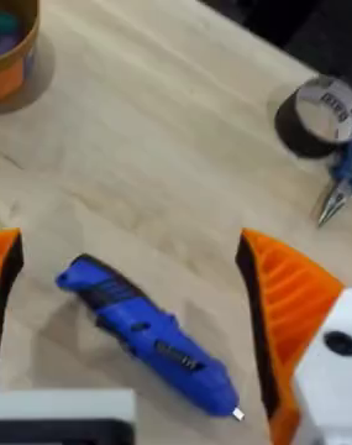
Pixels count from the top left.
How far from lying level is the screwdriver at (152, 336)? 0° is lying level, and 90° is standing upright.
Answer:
2 deg
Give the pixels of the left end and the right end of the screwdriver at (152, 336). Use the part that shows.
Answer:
(70, 262) and (242, 418)
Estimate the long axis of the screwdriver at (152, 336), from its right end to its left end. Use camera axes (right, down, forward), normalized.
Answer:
(-0.75, -0.66, -0.01)
